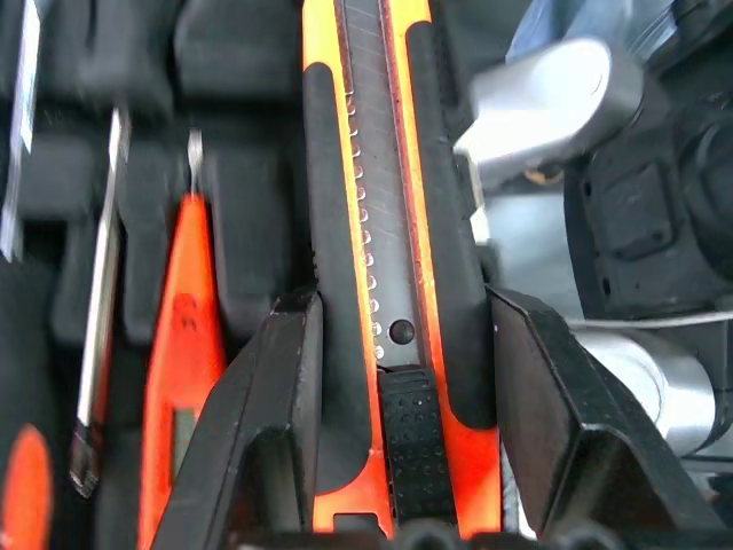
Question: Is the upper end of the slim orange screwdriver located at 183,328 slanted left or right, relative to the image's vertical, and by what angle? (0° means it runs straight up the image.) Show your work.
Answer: Ends: upper 206,132; lower 158,547
Result: Right by 7 deg.

